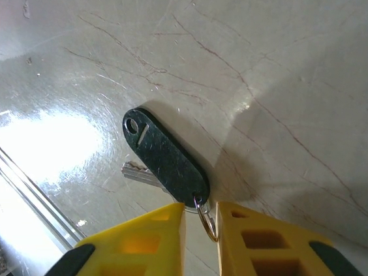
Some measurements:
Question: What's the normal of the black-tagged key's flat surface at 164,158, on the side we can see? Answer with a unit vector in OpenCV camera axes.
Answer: x=-0.59, y=0.36, z=-0.72

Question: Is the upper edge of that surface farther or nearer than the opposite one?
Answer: Nearer

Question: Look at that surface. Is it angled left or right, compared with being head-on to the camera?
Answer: Left

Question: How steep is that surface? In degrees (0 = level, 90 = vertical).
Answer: 4 deg

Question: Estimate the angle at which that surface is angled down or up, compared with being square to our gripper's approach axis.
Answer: Up by 5 deg

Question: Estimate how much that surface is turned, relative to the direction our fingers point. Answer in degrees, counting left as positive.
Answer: 34

